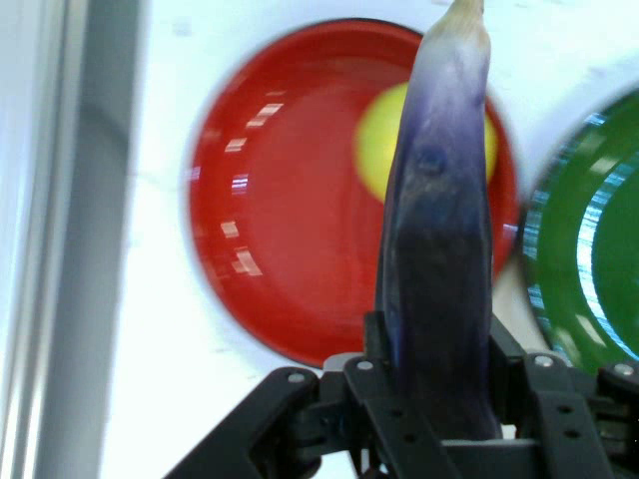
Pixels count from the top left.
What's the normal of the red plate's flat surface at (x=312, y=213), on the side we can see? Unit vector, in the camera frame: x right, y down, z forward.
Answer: (-0.33, -0.01, -0.94)
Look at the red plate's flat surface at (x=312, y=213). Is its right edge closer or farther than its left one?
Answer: Closer.
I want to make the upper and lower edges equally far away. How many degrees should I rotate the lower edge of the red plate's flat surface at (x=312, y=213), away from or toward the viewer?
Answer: Turn it away from the viewer by 3 degrees.
